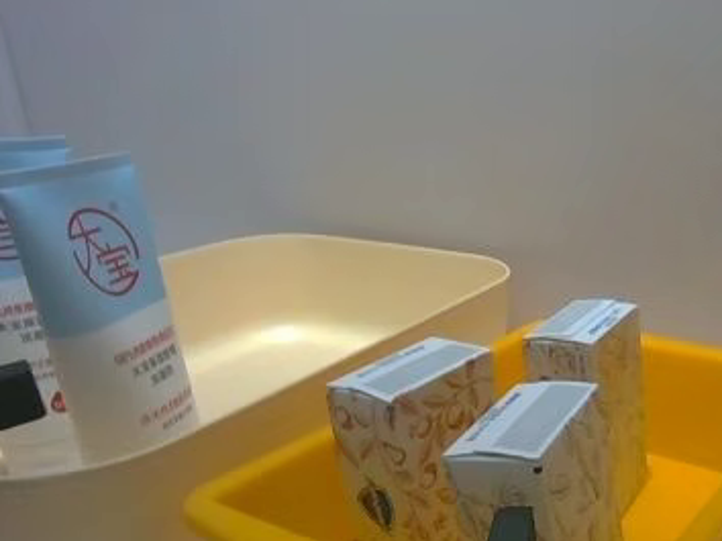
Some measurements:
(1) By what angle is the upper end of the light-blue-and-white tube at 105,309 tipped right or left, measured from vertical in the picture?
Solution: 16 deg left.
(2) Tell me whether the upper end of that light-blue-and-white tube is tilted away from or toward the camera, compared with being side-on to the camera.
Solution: Toward the camera.
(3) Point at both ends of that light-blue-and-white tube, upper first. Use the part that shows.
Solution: 62,159 and 145,450
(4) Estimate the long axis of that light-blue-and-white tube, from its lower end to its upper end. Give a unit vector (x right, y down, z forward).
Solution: (-0.11, -0.95, -0.28)
